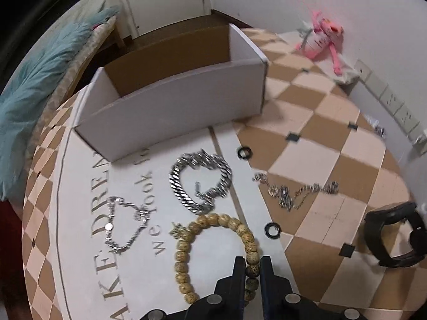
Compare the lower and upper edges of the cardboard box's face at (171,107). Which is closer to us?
The upper edge.

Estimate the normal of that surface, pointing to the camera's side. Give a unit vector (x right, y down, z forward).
x=0.24, y=0.81, z=-0.53

